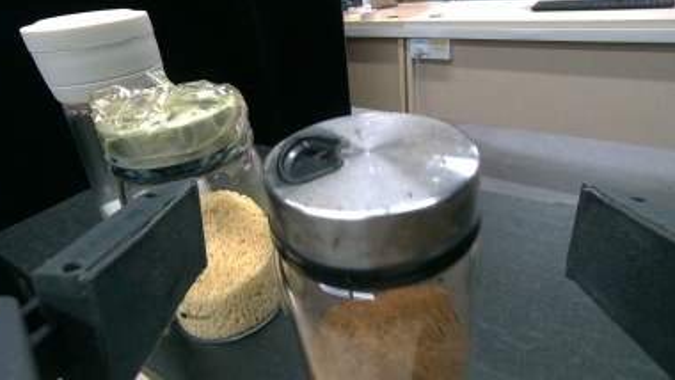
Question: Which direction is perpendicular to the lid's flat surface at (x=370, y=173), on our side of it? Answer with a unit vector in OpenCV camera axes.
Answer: x=-0.12, y=-0.83, z=-0.55

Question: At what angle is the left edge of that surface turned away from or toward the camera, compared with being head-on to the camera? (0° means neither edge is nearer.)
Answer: 8° away

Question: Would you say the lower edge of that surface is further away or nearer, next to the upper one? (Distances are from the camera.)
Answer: nearer

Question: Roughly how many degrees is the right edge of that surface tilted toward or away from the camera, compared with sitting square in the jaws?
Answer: 6° toward

